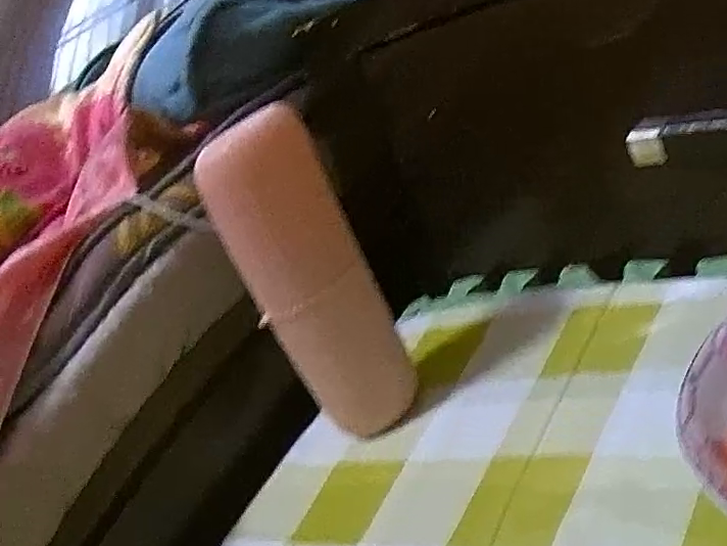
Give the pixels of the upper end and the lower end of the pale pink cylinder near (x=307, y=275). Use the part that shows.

(x=241, y=119) and (x=386, y=428)

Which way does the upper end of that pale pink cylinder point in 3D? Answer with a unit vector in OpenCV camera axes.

(-0.42, -0.84, -0.35)

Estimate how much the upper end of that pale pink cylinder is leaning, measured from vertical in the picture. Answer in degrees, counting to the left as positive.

25

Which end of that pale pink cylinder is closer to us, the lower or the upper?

Upper

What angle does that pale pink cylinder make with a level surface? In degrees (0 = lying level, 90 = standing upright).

84°

